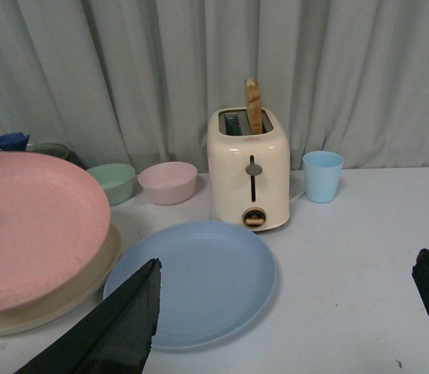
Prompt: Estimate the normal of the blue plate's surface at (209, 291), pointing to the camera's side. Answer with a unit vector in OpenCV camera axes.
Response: [-0.10, -0.86, -0.49]

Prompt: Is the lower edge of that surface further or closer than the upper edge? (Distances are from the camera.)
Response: closer

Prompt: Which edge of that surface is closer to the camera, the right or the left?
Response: right

